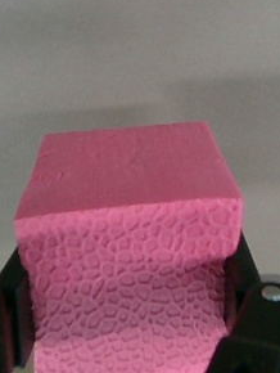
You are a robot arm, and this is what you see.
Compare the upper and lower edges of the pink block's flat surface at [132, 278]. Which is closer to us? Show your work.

Normal (right, down, forward): (0.05, 0.42, -0.91)
Result: the upper edge

